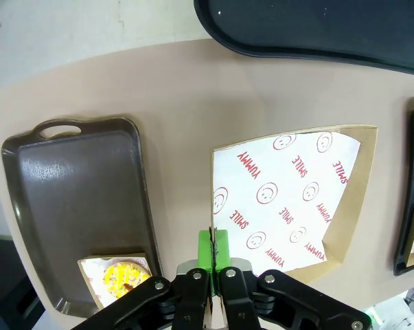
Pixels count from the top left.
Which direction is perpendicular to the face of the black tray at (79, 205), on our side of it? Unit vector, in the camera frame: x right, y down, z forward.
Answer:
x=-0.01, y=0.20, z=-0.98
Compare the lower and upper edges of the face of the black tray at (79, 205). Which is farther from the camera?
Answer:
lower
